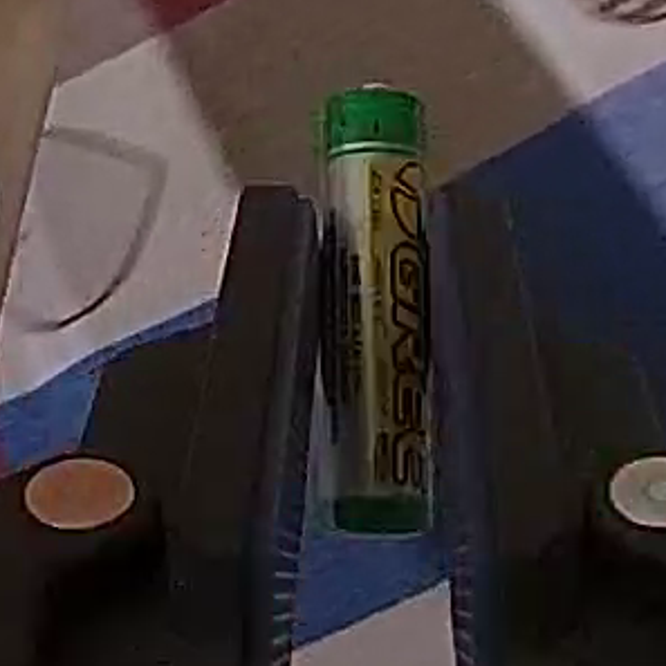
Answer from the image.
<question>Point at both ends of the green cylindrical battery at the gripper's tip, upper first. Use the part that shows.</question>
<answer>377,86 and 383,537</answer>
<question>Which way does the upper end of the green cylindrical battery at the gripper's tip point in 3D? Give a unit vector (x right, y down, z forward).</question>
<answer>[0.01, -0.94, 0.34]</answer>
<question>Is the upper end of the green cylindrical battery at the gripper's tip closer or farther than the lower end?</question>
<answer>Farther.</answer>
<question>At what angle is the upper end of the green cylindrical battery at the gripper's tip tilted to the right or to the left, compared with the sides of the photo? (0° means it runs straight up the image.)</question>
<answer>1 degree to the left.</answer>
